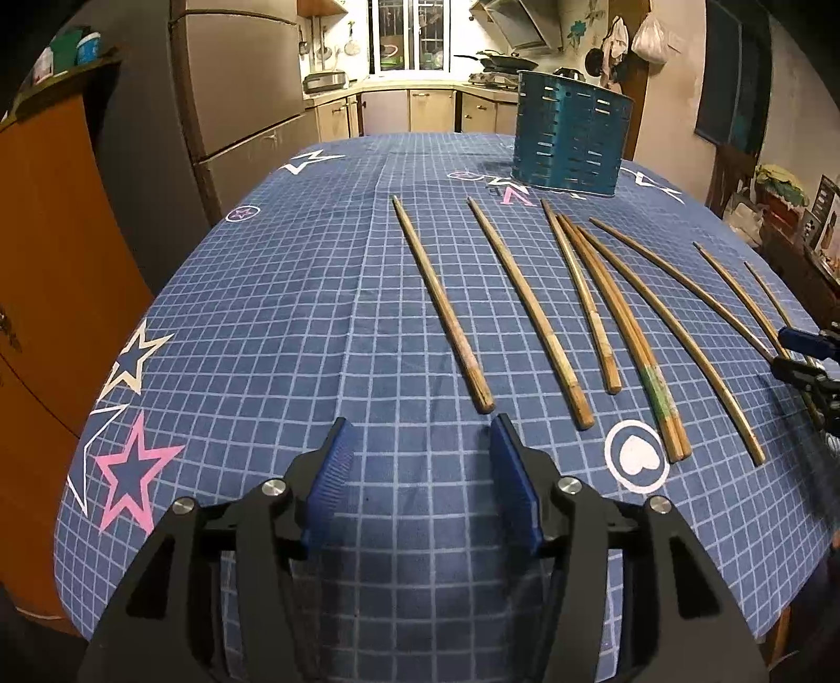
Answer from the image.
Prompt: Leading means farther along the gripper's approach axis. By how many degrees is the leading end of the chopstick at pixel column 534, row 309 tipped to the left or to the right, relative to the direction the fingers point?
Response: 7 deg to the left.

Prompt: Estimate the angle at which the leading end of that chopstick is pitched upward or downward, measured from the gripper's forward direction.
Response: 32 deg upward.

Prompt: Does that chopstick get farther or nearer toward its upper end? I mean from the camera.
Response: Farther.

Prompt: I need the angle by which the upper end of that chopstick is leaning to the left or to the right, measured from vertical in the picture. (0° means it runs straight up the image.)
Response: 28 deg to the left.

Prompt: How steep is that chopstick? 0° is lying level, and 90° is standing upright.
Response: 0 deg.

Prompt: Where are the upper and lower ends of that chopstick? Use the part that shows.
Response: column 468, row 197 and column 588, row 428

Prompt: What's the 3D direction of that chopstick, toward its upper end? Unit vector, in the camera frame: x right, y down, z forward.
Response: (-0.10, -0.72, 0.69)

